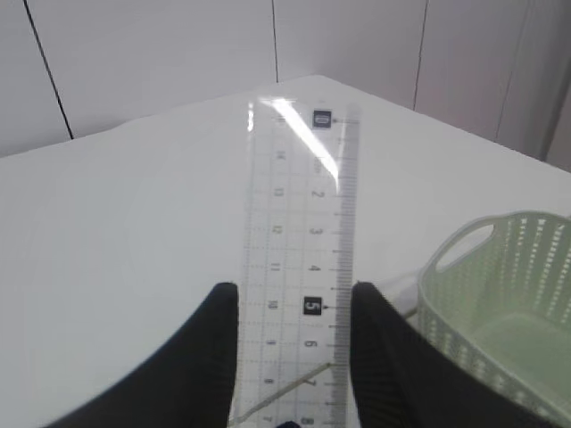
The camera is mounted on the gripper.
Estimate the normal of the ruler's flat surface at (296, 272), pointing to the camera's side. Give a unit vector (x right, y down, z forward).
[-0.01, 0.10, -0.99]
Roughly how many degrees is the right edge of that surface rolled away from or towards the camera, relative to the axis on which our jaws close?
Towards by 1°
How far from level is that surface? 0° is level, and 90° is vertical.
61°
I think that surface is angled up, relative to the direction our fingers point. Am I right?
Yes
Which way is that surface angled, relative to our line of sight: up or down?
Down
